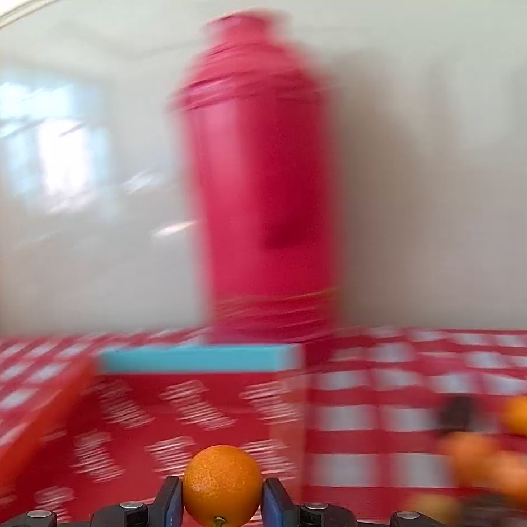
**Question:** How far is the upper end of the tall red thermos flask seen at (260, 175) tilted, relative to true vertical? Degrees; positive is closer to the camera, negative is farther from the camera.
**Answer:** 0

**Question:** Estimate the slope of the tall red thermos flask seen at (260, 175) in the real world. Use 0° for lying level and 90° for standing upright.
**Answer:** 88 degrees

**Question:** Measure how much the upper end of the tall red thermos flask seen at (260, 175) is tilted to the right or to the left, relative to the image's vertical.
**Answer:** to the left by 7 degrees

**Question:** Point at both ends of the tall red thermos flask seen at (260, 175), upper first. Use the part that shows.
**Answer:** (235, 13) and (278, 344)

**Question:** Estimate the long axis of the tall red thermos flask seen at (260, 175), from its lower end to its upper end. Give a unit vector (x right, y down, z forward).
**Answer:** [-0.10, -0.97, -0.22]

